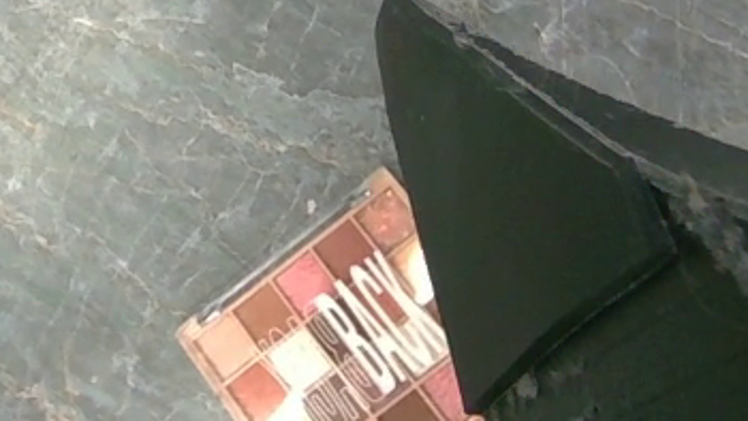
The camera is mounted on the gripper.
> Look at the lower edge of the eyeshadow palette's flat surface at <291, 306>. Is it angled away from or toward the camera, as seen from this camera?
away from the camera
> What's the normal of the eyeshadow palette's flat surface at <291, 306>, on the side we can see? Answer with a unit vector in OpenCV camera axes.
[-0.04, 0.09, -0.99]
